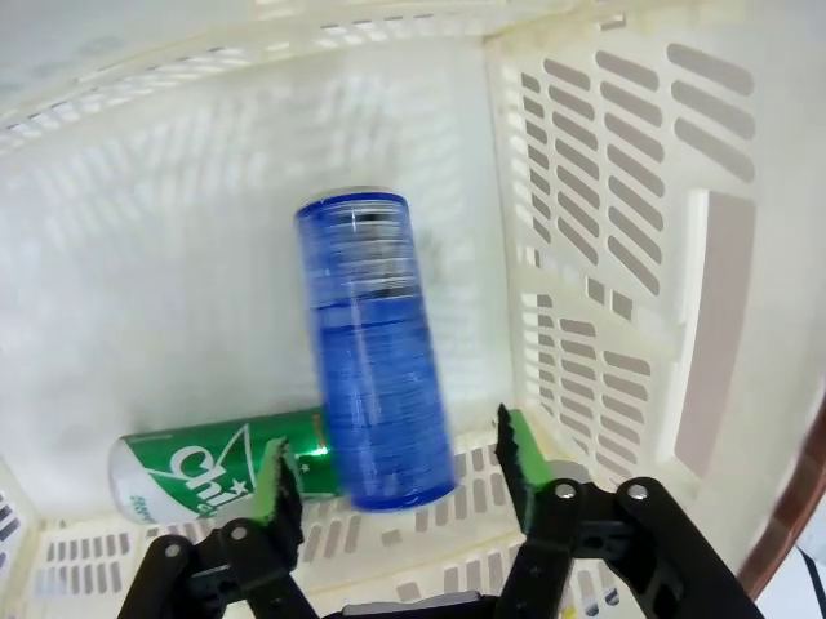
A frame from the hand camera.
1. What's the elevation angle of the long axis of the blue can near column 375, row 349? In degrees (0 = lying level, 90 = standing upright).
20°
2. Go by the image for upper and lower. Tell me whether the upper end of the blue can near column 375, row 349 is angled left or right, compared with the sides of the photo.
left
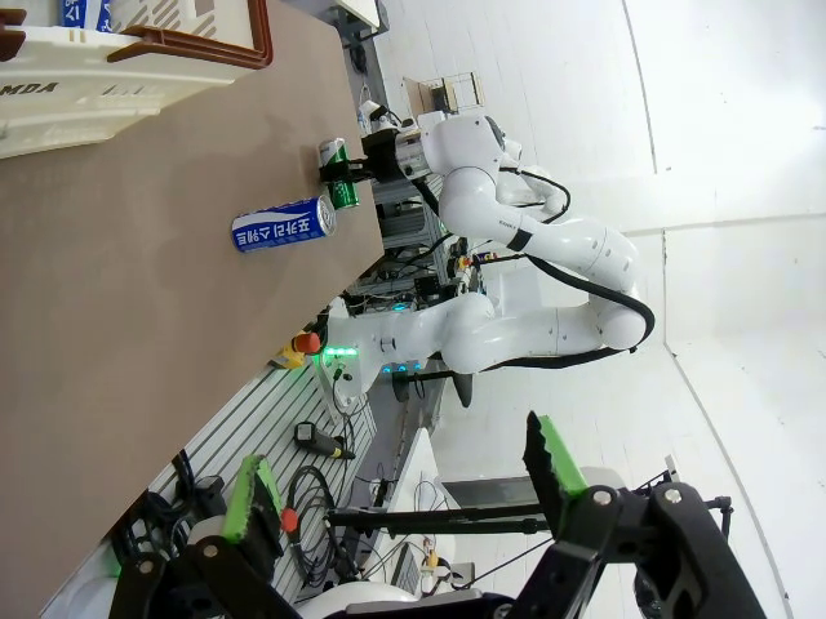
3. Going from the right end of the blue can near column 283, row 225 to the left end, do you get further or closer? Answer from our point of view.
further
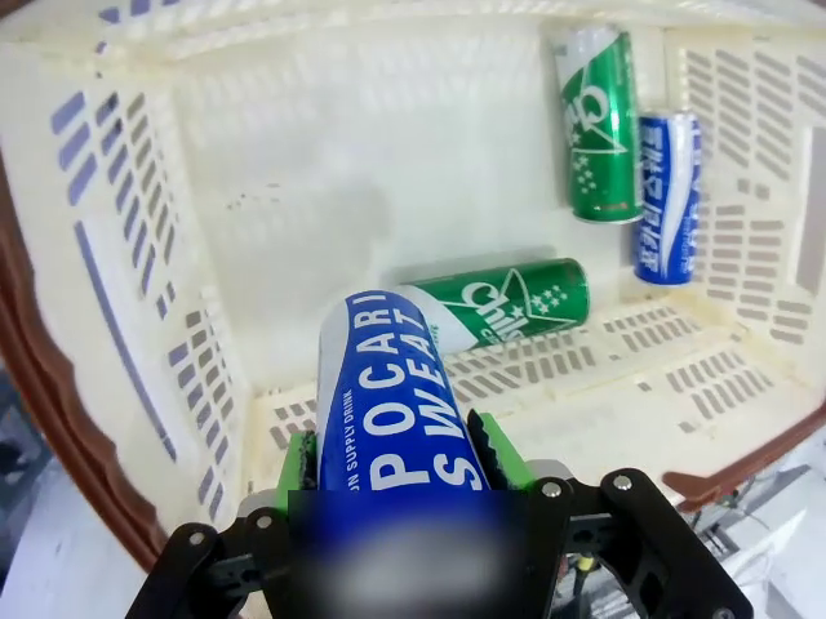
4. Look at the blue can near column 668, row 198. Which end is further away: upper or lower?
lower
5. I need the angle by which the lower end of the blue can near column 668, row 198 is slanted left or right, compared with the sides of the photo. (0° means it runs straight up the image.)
3° left
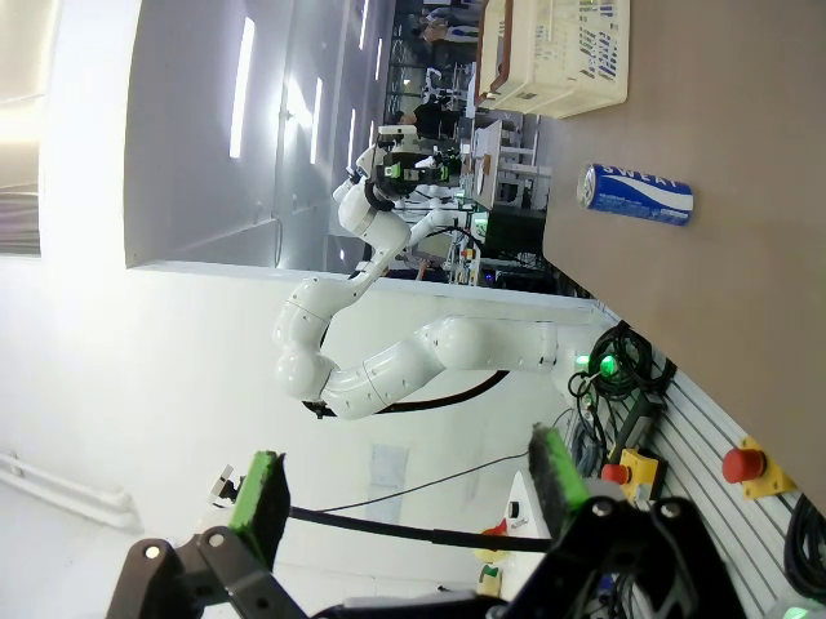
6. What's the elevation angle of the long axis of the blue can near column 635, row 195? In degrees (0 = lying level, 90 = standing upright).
86°
